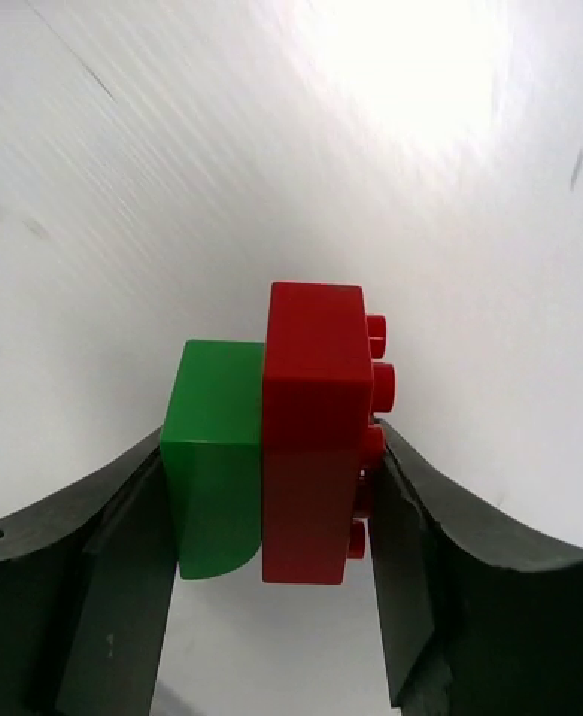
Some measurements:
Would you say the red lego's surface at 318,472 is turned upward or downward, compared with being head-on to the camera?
down
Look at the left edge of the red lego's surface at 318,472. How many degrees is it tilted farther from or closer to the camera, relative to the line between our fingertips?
0°
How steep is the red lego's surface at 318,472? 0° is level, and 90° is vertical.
19°
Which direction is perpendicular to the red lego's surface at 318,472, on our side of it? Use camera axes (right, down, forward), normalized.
[-0.03, 0.57, -0.82]
